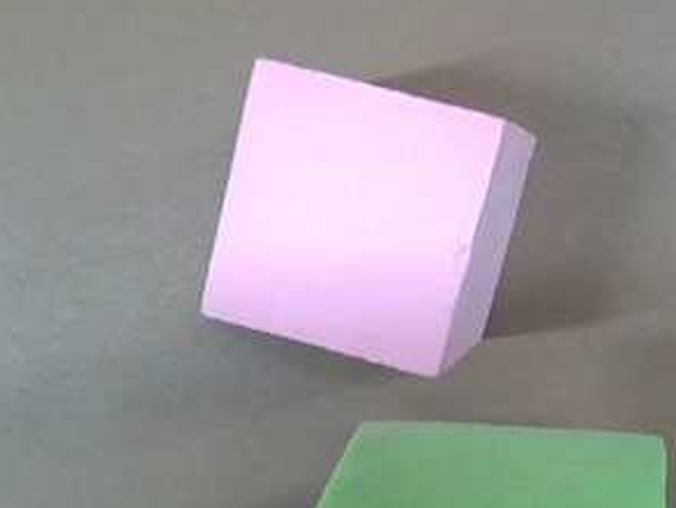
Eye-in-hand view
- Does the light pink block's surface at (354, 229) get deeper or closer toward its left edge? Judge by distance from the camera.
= deeper
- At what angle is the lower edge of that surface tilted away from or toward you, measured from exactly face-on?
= away from me by 2 deg
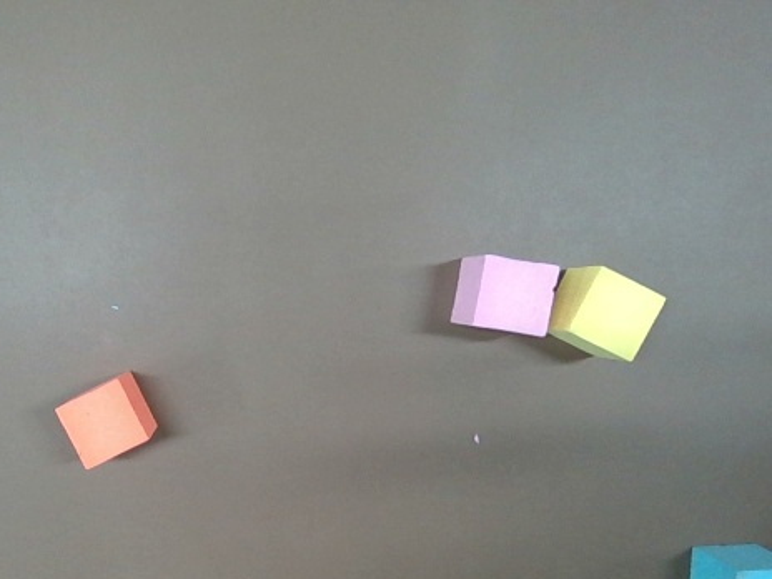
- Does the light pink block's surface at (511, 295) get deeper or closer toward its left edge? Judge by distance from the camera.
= closer
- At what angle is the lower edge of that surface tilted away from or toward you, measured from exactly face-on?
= toward me by 1 deg
